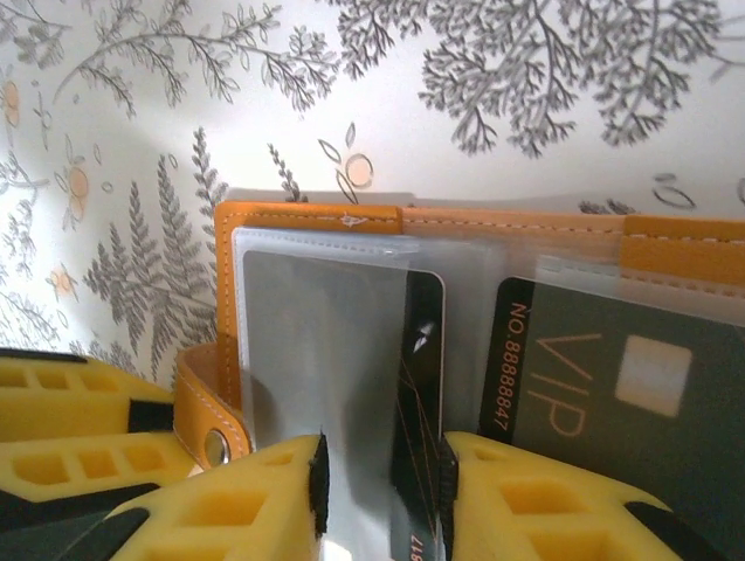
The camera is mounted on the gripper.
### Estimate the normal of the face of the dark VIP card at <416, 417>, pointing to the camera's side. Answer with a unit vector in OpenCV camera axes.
[-0.51, 0.14, -0.85]

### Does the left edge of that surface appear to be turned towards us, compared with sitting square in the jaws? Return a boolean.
false

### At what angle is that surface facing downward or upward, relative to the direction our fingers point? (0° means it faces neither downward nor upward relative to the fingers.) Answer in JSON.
{"direction": "up", "degrees": 17}

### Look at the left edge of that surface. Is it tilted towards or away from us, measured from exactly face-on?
away

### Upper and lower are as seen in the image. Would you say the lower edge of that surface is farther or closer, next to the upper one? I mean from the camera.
farther

